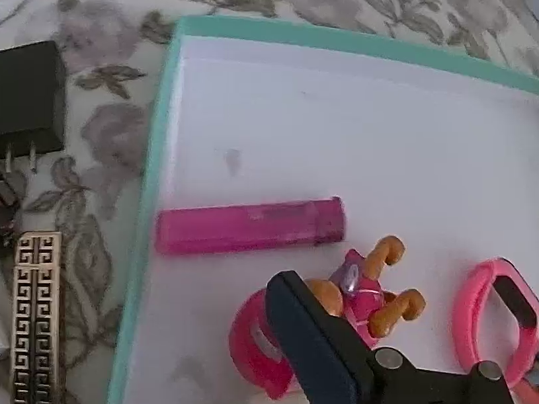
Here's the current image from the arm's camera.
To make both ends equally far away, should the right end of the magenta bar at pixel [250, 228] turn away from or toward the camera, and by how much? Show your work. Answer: Ends: right [345, 217]; left [155, 236]
Axis, left to right (right, down, forward): (0.97, -0.09, 0.20)
Result: Turn it toward the camera by 9°
